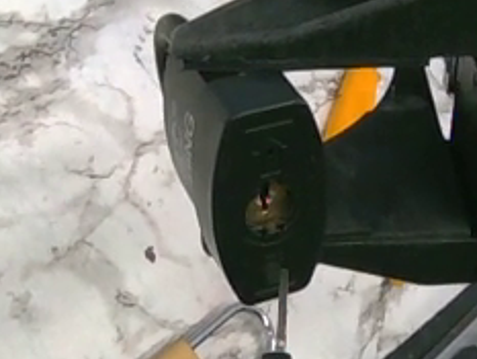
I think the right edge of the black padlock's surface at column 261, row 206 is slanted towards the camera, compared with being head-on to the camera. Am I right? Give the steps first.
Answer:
Normal (right, down, forward): x=0.25, y=0.54, z=-0.81
Result: no
